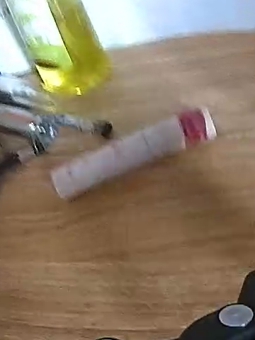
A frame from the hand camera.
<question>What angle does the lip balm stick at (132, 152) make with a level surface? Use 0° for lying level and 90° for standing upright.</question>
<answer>1 degree.</answer>
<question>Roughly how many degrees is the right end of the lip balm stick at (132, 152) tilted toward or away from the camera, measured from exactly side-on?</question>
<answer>Toward by 9 degrees.</answer>
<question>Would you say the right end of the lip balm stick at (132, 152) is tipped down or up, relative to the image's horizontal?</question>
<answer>Up.</answer>
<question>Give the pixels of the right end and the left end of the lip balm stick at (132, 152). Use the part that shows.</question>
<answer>(211, 119) and (53, 186)</answer>
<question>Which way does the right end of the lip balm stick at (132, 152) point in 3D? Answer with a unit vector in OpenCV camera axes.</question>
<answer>x=0.91, y=-0.38, z=-0.18</answer>
